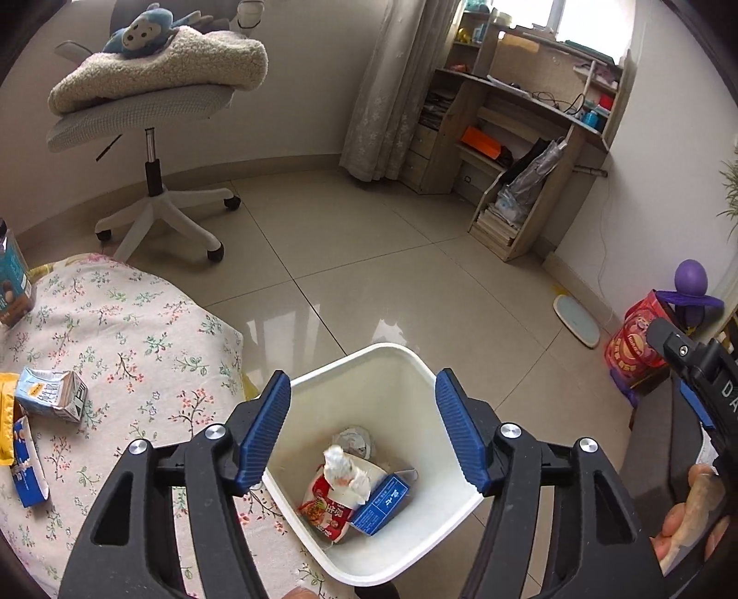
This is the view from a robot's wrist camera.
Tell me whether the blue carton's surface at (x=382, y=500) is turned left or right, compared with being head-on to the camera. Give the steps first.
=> Normal (right, down, forward): [0.29, -0.49, -0.82]
Result: Right.
